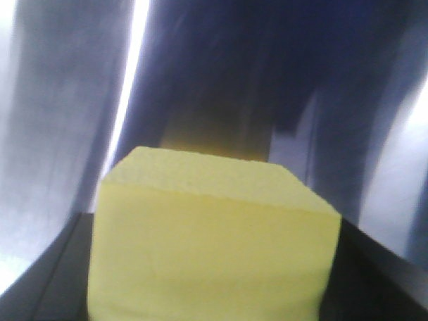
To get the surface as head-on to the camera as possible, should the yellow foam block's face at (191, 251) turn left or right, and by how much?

turn it left by 2 deg

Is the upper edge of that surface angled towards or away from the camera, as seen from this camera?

towards

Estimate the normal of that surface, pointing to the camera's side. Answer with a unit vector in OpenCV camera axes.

x=0.10, y=0.13, z=-0.99

